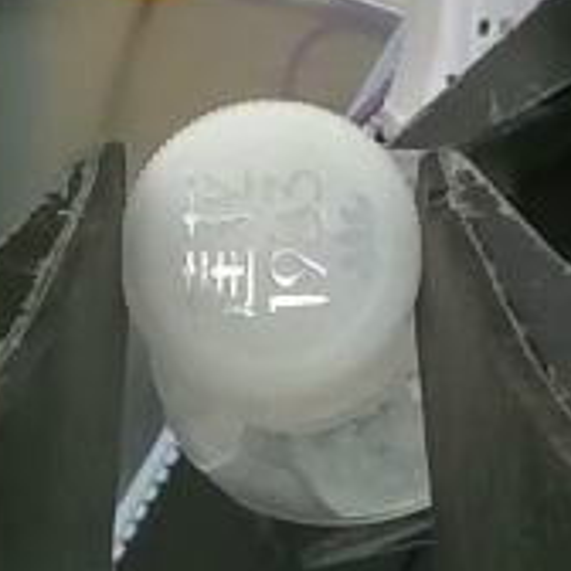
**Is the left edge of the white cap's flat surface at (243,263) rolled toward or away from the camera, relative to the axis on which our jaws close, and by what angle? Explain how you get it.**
Normal (right, down, forward): x=0.05, y=-0.28, z=-0.96
Line between the fingertips: x=1.00, y=0.00, z=-0.01
Result: 4° toward

